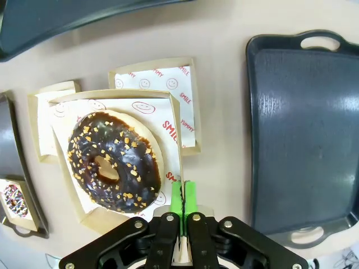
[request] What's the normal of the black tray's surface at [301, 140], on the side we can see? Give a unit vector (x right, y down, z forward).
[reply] (-0.10, 0.22, -0.97)
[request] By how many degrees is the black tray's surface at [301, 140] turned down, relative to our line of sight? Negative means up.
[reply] 17
